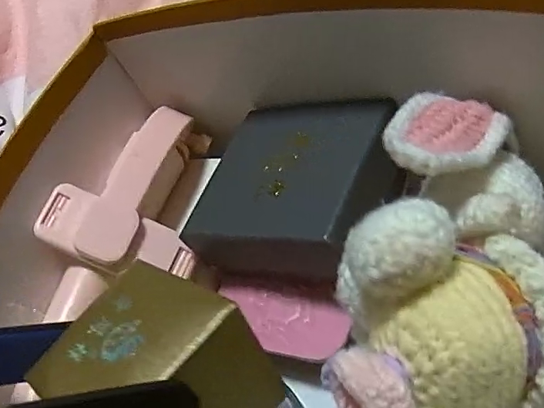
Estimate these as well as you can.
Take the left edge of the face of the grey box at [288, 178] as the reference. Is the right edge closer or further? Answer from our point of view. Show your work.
Normal (right, down, forward): (-0.49, -0.58, -0.65)
Result: closer
